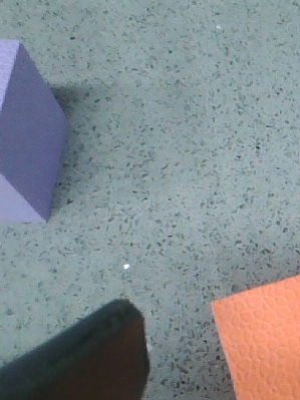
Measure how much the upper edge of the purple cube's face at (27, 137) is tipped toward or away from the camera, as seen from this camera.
Toward the camera by 1°

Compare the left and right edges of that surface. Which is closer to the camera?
The left edge

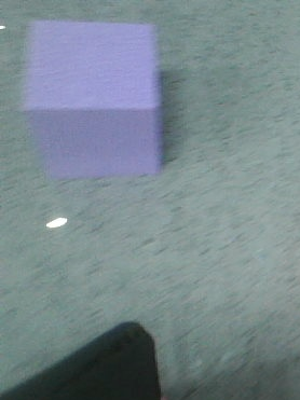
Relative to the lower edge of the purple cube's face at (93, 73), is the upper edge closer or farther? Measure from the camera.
Farther

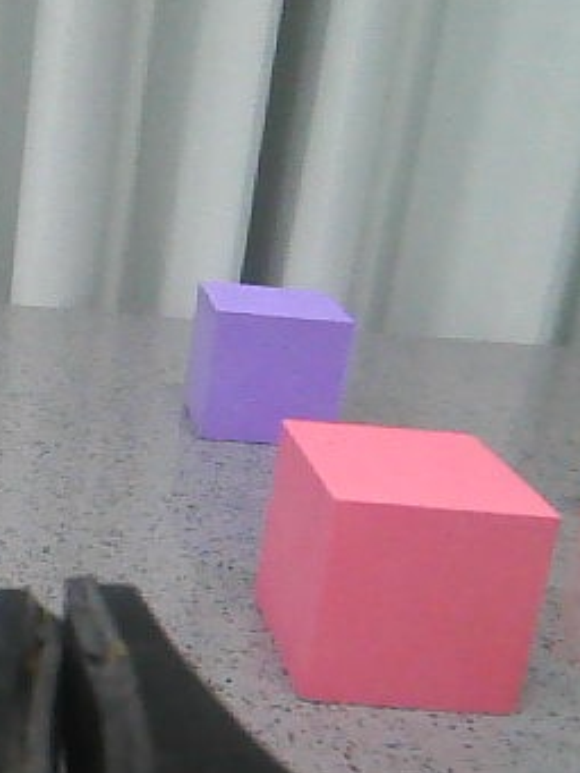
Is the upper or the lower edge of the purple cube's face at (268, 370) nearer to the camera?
The upper edge

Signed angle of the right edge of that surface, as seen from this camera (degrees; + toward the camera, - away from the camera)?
-12

